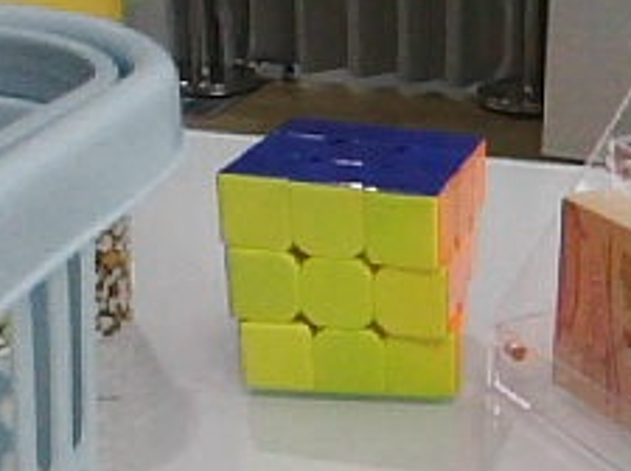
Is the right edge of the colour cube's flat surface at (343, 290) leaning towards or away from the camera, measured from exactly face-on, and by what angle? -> 13° towards the camera
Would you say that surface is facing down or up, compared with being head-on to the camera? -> down
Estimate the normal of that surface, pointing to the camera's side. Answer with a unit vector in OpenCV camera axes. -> [-0.23, 0.33, -0.91]
